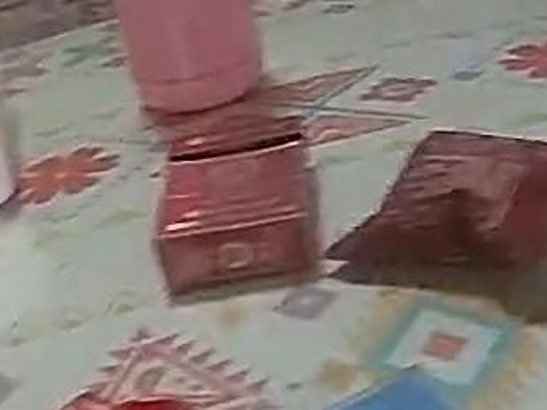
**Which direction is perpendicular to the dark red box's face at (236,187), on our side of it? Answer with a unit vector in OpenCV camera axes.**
[-0.17, -0.85, -0.49]

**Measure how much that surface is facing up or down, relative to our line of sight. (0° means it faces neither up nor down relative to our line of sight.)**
Up by 61°

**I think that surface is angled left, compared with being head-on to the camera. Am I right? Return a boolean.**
True

